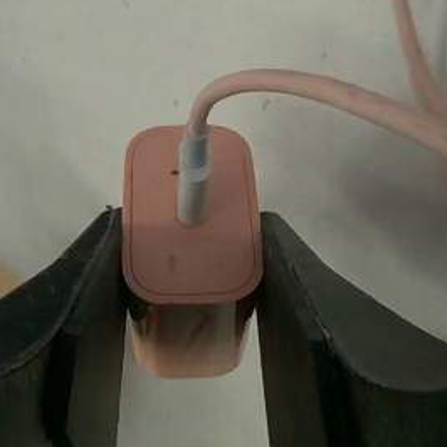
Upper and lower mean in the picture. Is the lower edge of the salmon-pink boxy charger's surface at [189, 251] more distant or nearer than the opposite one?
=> nearer
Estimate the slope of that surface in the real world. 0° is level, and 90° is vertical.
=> 66°
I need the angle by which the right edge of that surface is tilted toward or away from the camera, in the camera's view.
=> 0°
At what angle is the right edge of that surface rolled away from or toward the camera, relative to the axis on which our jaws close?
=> 1° away
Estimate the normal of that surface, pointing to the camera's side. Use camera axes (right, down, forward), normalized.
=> x=0.04, y=-0.45, z=-0.89
